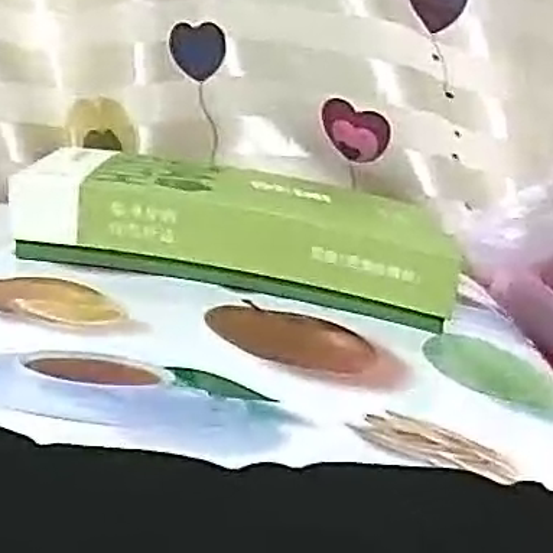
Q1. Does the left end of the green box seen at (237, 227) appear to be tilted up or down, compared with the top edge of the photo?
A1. up

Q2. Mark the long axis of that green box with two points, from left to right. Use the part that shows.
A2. (10, 198) and (459, 281)

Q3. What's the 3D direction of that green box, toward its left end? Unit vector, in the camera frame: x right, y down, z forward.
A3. (-0.99, -0.16, -0.04)

